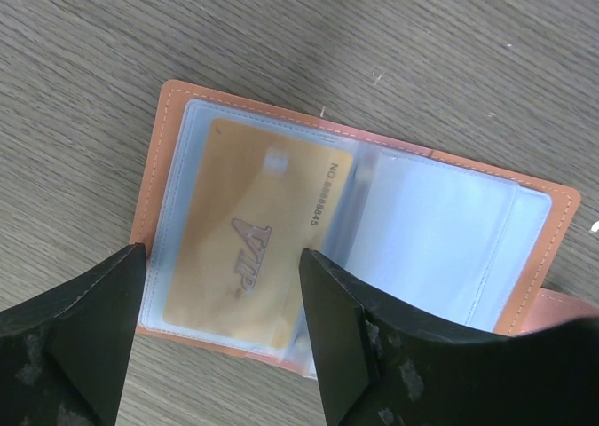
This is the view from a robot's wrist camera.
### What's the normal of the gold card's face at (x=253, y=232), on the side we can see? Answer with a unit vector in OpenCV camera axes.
(0.14, 0.24, -0.96)

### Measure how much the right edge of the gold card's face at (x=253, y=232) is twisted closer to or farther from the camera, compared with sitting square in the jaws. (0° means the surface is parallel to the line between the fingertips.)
closer by 2°

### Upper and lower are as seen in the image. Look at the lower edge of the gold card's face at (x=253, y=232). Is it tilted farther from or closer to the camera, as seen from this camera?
farther

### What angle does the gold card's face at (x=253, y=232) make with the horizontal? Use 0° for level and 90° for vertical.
2°

